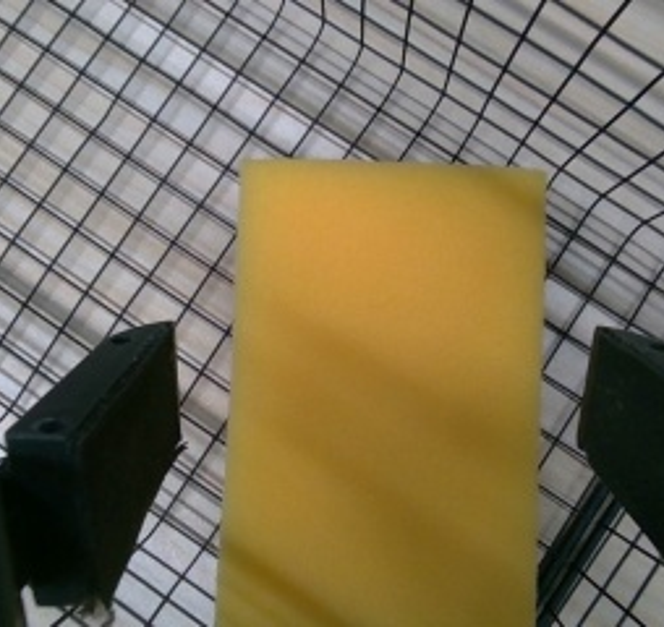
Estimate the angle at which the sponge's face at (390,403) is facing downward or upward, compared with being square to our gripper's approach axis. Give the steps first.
Normal (right, down, forward): [-0.01, -0.12, -0.99]
Fingers: [-0.02, -0.31, 0.95]
Result: Upward by 25 degrees
